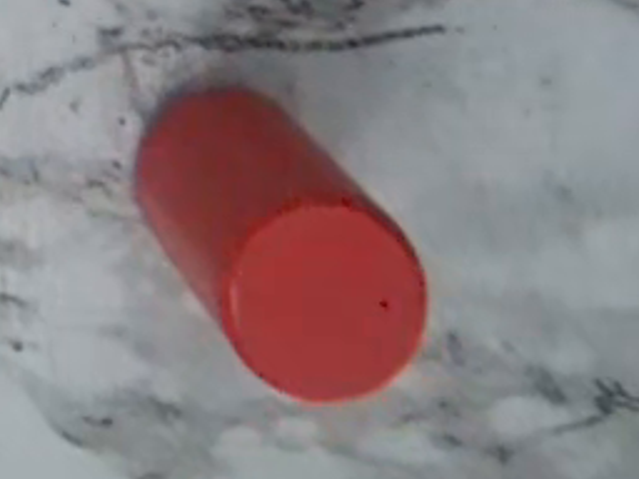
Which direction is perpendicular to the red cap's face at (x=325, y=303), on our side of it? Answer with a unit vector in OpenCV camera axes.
x=0.34, y=0.44, z=-0.83
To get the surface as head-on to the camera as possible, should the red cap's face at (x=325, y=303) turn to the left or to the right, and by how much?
turn it to the left by 22°
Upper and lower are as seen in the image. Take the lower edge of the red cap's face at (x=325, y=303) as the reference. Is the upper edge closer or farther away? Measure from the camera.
closer
